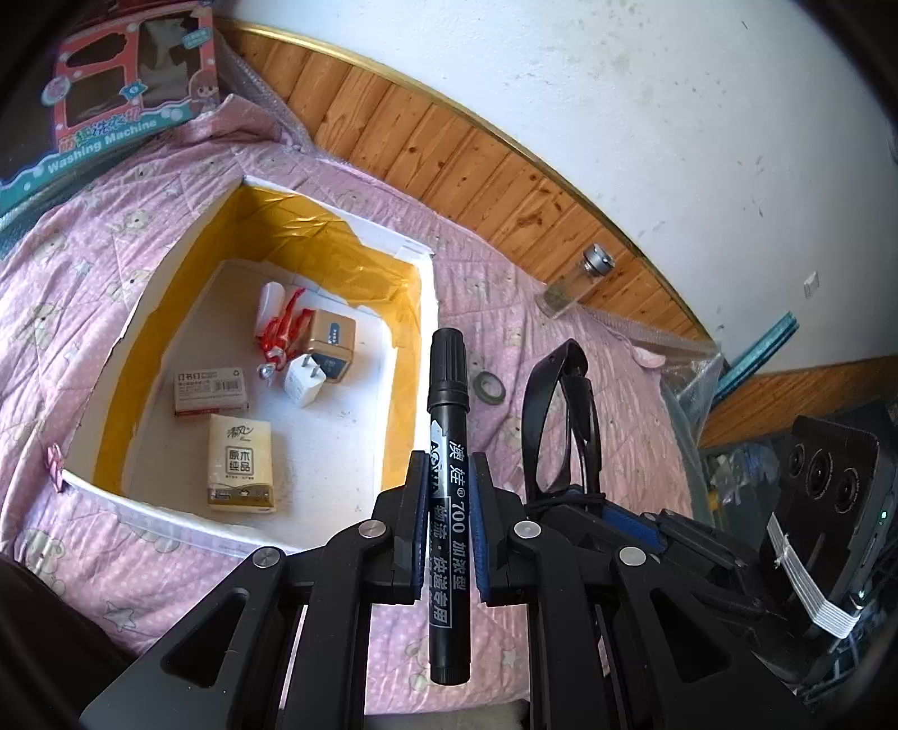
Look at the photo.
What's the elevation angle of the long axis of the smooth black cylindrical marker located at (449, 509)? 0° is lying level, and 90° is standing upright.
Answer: 9 degrees.
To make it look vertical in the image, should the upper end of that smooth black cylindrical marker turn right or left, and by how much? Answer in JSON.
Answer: {"turn": "none", "degrees": 0}
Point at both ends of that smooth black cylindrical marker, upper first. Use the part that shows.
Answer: (448, 328) and (450, 685)
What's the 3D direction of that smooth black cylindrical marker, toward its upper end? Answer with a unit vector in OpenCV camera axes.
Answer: x=-0.01, y=-0.88, z=0.47
